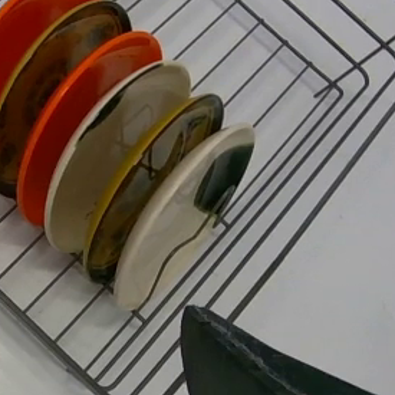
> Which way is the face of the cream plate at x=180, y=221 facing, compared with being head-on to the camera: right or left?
Right
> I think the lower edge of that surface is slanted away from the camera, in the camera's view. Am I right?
Yep
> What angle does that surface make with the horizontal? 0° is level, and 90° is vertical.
59°
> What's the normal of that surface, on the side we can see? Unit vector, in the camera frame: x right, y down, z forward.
[0.81, 0.45, -0.37]
